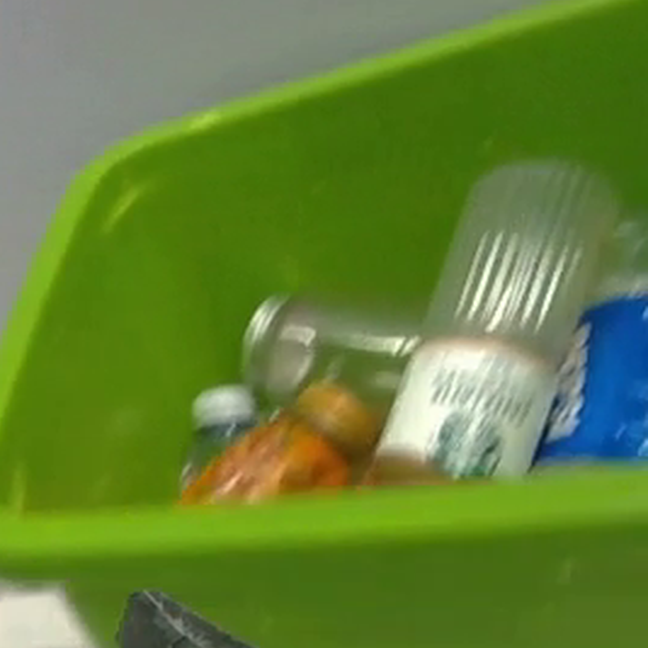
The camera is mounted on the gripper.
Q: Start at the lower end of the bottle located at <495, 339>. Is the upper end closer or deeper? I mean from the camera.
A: Deeper
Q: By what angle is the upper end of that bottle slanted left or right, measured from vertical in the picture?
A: 19 deg right
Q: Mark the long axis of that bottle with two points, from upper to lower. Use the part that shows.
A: <556, 162> and <439, 502>
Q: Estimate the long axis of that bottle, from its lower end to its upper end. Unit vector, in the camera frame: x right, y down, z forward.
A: [0.27, -0.84, 0.47]
